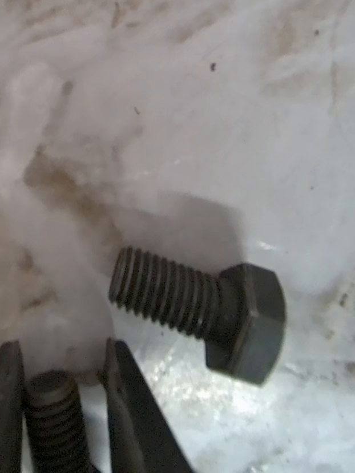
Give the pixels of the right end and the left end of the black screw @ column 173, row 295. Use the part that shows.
column 239, row 323 and column 113, row 270
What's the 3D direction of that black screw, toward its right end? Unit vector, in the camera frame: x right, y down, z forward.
(0.95, 0.32, 0.07)
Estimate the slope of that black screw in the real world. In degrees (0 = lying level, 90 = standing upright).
19 degrees
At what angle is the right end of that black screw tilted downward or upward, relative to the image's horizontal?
downward by 23 degrees
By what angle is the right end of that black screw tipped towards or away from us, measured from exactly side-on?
away from us by 5 degrees
